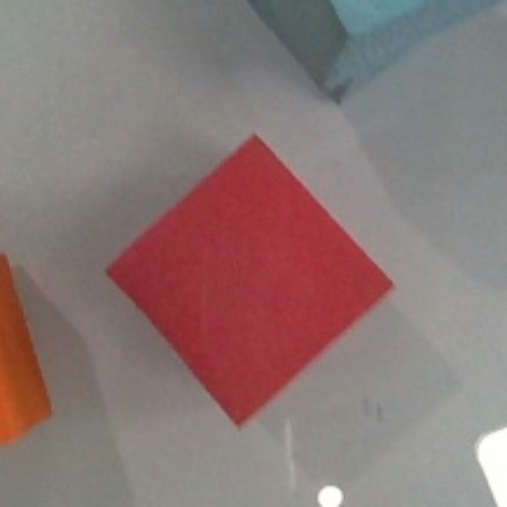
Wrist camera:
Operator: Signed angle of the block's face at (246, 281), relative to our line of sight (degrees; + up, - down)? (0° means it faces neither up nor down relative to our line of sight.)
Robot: 1
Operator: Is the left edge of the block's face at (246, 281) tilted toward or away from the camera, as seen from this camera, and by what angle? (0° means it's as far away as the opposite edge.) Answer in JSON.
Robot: {"direction": "toward", "degrees": 2}
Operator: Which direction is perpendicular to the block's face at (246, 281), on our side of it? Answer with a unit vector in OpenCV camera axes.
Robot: [0.05, -0.04, -1.00]
